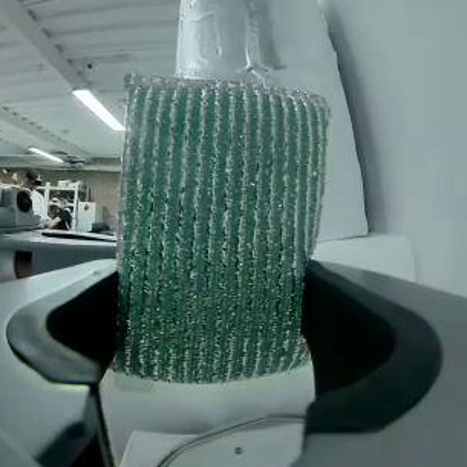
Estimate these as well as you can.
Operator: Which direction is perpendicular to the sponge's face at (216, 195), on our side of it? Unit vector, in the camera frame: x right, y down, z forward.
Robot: [0.15, 0.16, -0.98]
